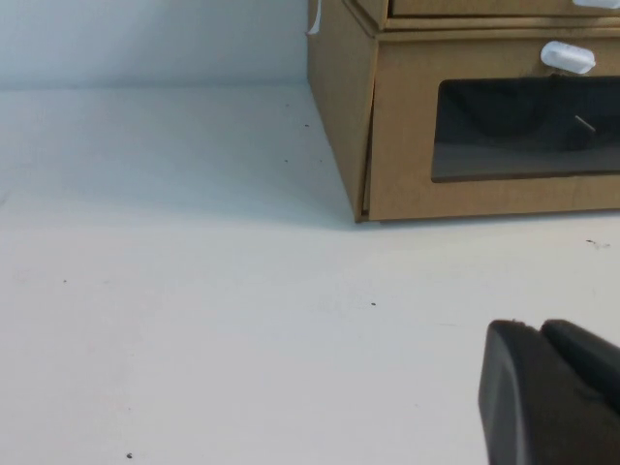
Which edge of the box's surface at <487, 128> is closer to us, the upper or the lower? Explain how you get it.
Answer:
Normal (right, down, forward): x=0.12, y=0.55, z=-0.83
Result: upper
